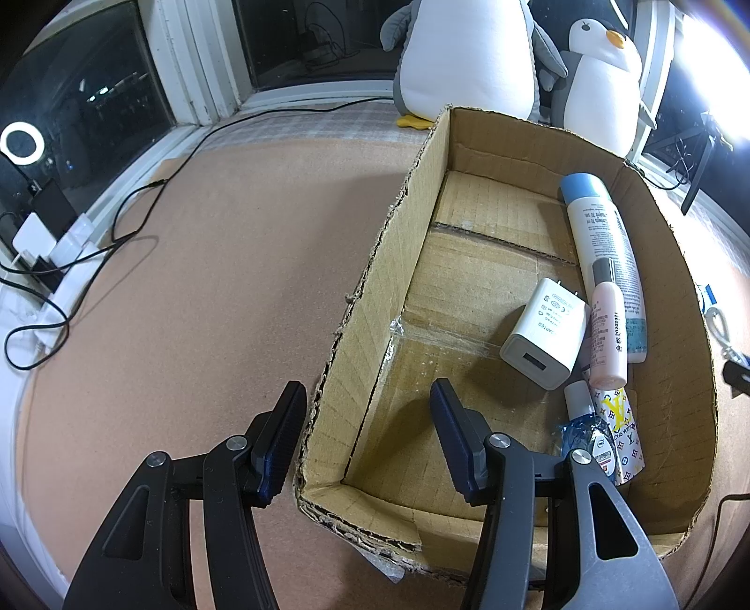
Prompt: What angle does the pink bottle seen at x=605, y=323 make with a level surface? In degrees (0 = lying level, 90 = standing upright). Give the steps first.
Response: Ends: lower x=602, y=390; upper x=601, y=257
Axis, upper to lower (right, down, forward): x=-0.30, y=0.89, z=-0.34
Up: x=-0.07, y=-0.53, z=-0.85
Result: 9°

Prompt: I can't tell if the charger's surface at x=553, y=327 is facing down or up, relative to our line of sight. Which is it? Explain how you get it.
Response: Normal (right, down, forward): x=0.00, y=-0.59, z=-0.81
Result: Up

